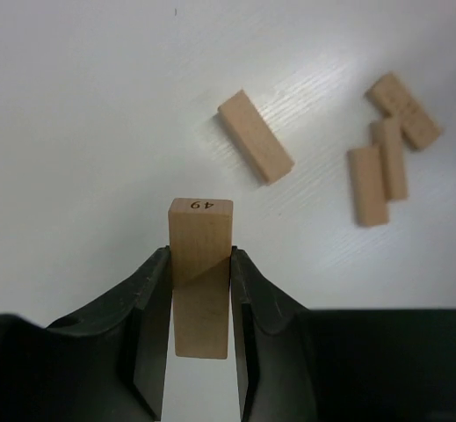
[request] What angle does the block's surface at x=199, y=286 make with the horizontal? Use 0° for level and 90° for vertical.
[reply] 16°
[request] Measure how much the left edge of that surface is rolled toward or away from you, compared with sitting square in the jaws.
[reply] 3° away
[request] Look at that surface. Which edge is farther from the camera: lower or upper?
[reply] lower
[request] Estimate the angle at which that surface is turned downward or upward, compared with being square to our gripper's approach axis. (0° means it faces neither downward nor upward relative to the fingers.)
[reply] 26° up
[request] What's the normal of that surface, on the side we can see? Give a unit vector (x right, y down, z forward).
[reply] (-0.01, 0.40, -0.92)
